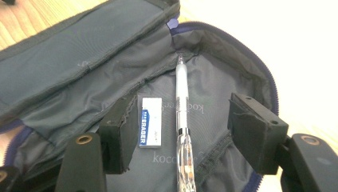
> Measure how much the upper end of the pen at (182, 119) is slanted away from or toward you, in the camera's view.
29° away from me
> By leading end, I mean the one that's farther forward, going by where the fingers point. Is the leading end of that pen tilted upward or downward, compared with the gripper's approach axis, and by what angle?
40° upward
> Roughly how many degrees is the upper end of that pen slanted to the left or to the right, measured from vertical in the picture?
2° to the left
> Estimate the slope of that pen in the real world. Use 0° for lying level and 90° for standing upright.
5°
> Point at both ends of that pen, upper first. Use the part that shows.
(180, 54) and (185, 191)
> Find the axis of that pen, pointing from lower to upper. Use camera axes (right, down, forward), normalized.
x=0.01, y=-0.84, z=0.54
